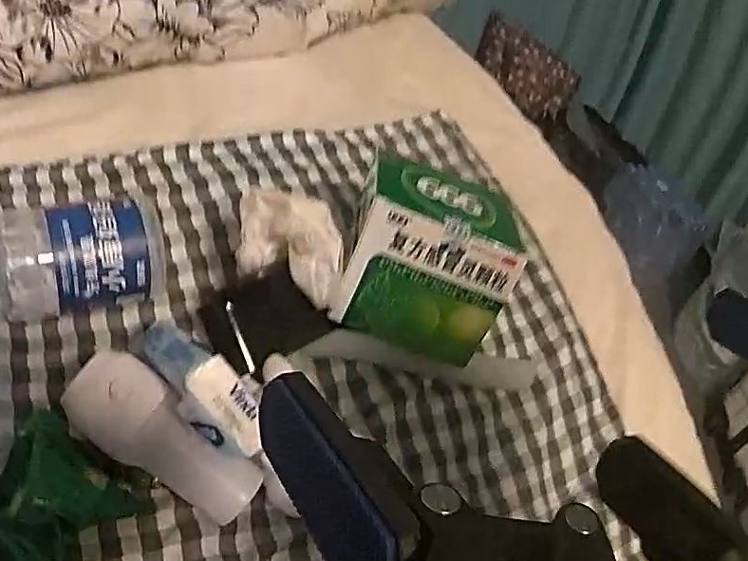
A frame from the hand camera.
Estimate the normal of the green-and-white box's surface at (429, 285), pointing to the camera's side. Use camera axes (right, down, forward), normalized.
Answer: x=-0.05, y=0.54, z=-0.84
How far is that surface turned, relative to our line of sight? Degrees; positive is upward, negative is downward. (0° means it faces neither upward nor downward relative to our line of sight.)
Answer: -33
